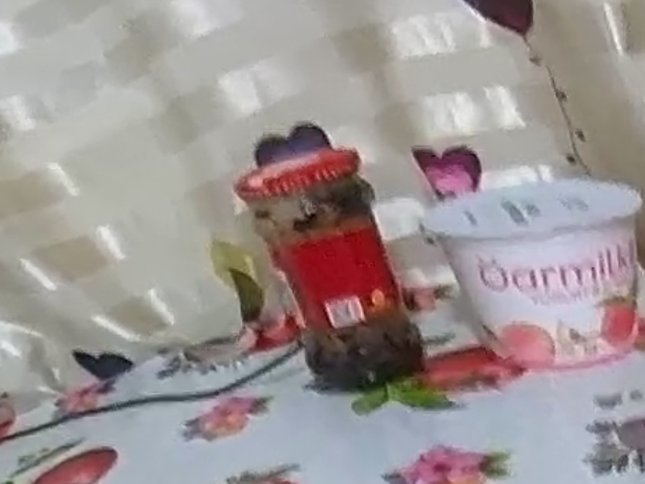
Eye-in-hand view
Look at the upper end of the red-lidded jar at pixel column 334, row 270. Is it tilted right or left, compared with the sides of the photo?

Left.

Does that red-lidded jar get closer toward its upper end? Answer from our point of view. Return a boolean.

True

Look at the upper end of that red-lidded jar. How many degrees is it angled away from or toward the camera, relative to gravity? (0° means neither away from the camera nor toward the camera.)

2° toward.

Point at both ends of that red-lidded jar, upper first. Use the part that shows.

column 293, row 155 and column 372, row 387

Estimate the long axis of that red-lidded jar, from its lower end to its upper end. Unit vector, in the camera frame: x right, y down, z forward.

(-0.28, -0.93, -0.25)

